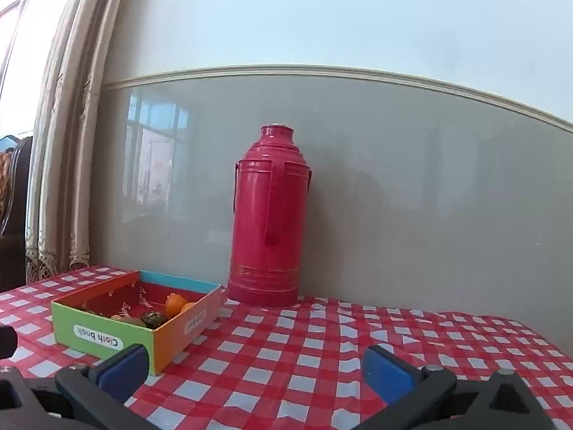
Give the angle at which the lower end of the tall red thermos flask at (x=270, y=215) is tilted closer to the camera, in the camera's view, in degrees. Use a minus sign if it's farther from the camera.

-2

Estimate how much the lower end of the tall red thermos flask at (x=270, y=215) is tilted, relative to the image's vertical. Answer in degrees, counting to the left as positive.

5

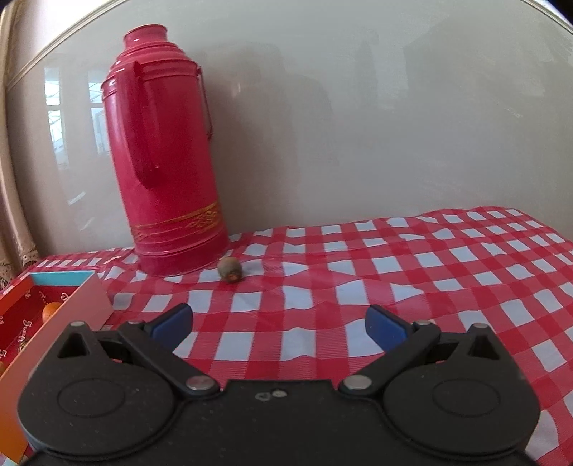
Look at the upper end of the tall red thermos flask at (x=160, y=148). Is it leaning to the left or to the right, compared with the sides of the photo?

left

